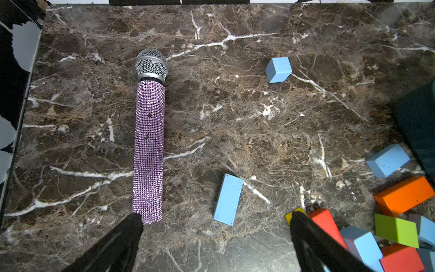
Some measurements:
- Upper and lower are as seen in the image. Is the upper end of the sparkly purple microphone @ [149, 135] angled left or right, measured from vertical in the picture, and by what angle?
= right by 2 degrees
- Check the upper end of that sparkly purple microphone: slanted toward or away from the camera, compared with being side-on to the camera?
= away
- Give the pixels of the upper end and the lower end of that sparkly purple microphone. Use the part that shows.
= [151, 48] and [146, 224]
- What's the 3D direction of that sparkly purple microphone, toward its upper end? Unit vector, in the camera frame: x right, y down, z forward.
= (-0.07, -0.98, 0.20)
